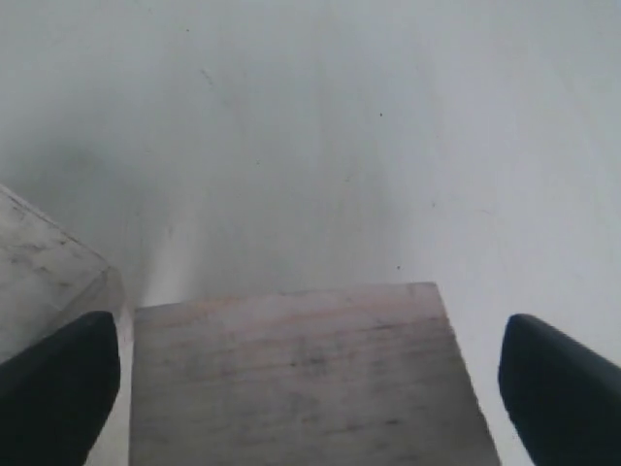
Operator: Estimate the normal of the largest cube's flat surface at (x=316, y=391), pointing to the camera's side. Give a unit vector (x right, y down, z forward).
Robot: (0.15, -0.53, -0.84)
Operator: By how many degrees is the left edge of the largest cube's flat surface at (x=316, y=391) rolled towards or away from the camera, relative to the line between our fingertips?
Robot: towards by 7 degrees
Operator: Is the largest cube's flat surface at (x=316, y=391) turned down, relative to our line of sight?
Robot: no
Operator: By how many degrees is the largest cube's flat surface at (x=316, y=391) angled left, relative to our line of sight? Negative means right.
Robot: -9
